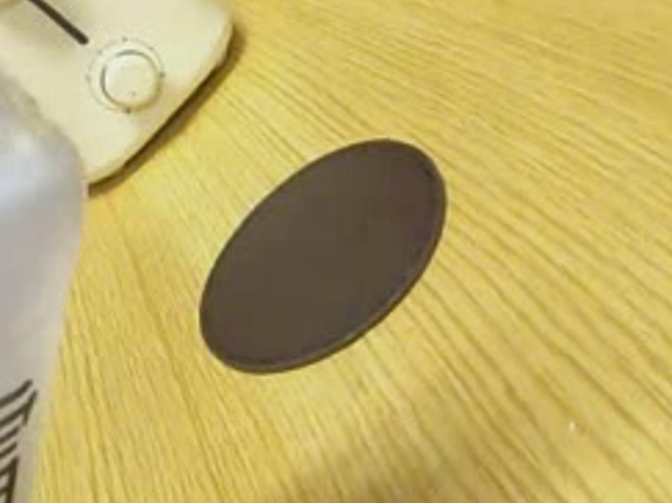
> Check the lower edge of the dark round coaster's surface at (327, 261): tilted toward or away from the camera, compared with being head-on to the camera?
toward
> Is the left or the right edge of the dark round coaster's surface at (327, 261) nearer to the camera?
right
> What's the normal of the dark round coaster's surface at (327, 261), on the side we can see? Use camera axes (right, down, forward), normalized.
(-0.53, -0.57, -0.63)
